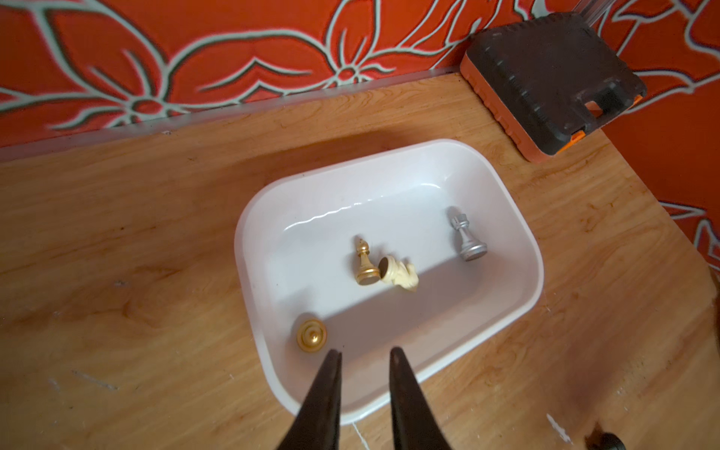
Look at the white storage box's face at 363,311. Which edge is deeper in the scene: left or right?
Right
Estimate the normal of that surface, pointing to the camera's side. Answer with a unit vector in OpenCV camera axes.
(0.22, -0.33, -0.92)
